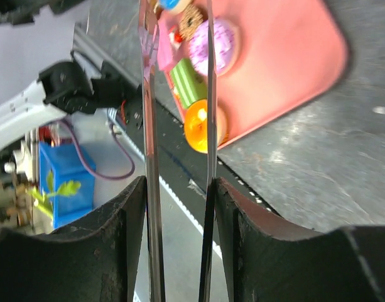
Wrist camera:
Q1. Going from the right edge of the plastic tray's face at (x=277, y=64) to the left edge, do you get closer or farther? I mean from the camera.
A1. Farther

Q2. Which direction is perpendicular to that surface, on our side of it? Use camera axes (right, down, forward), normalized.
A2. x=-0.72, y=0.14, z=-0.68

